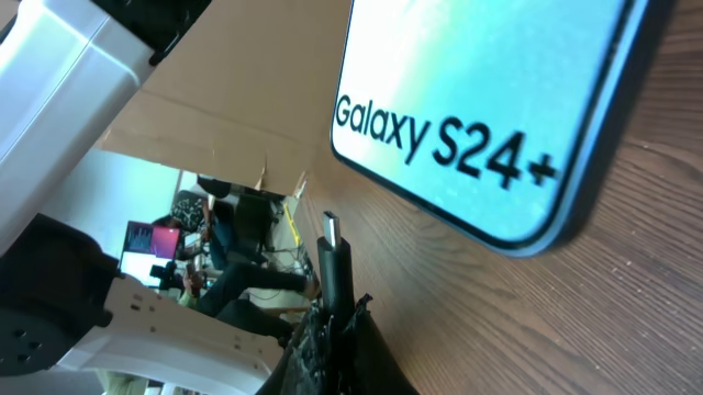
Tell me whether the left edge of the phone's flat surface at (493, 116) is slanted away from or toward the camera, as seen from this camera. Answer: Away
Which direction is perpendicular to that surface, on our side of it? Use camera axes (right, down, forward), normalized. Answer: x=-0.87, y=-0.03, z=-0.49
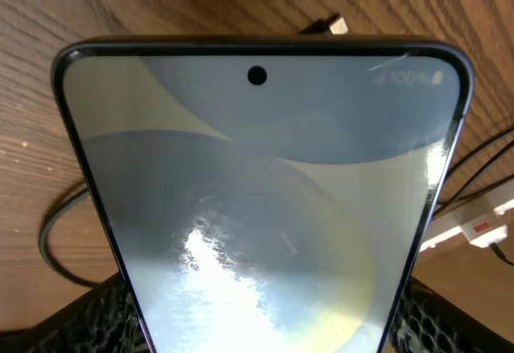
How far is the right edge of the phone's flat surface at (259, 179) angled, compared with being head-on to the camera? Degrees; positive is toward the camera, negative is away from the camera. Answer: 4
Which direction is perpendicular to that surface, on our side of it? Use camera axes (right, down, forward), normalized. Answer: x=-0.07, y=0.51, z=-0.86
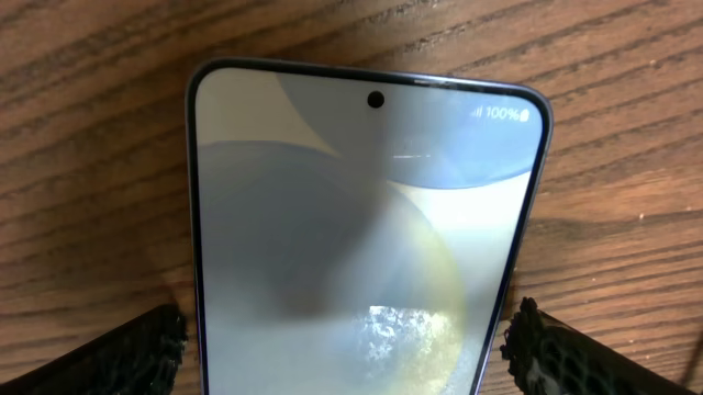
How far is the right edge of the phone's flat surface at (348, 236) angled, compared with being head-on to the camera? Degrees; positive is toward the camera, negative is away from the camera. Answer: -1
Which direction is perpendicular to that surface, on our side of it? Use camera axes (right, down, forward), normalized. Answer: x=0.02, y=0.33, z=-0.94
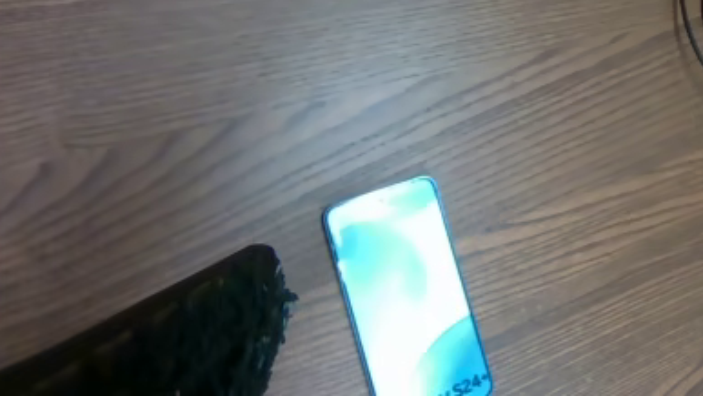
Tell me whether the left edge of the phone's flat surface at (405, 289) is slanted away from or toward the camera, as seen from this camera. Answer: Toward
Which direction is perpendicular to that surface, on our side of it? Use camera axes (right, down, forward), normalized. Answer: x=0.09, y=0.01, z=-1.00
